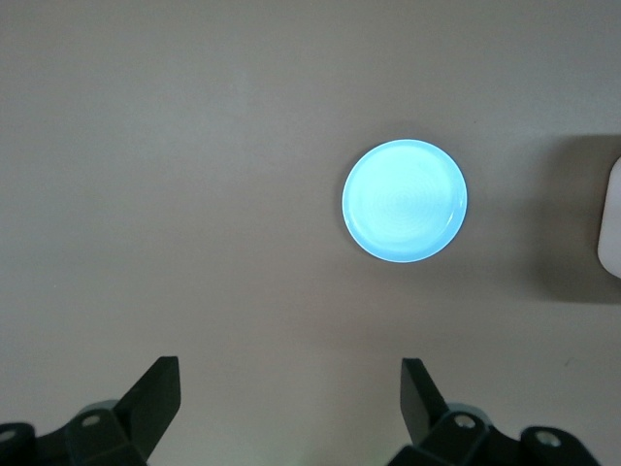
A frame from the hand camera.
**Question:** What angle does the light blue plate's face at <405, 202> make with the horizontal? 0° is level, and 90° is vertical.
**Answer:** 1°

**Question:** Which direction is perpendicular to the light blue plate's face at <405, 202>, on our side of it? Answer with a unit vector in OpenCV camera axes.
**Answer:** x=-0.10, y=0.18, z=-0.98

